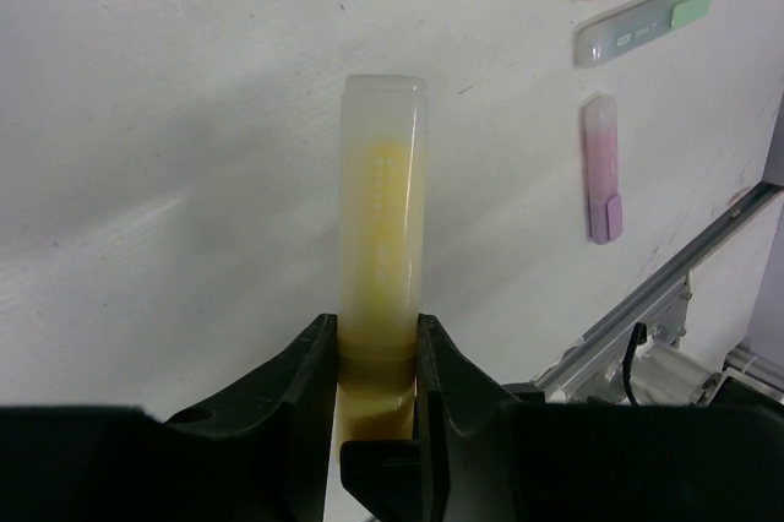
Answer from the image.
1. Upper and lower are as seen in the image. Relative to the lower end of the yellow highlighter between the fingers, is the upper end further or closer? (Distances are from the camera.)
Closer
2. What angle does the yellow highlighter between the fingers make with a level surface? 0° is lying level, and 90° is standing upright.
11°
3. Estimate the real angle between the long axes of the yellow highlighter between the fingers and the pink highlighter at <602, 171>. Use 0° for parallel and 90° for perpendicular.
32°
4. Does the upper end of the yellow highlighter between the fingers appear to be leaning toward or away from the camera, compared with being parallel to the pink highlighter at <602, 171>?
Away
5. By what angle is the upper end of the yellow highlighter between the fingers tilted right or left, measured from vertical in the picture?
Right by 3°
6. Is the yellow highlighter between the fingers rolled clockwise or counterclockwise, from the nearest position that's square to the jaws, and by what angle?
Clockwise by 4°
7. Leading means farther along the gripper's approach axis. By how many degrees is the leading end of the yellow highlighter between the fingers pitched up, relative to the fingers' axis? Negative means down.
53
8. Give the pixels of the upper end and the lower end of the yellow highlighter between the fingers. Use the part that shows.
<388, 75> and <371, 442>
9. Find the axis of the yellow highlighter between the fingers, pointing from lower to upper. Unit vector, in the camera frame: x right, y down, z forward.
(0.05, -0.97, -0.22)
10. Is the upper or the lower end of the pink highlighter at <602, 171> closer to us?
Upper
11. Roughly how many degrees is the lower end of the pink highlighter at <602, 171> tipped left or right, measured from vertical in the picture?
Right by 5°
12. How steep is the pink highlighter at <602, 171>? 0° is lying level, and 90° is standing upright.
4°
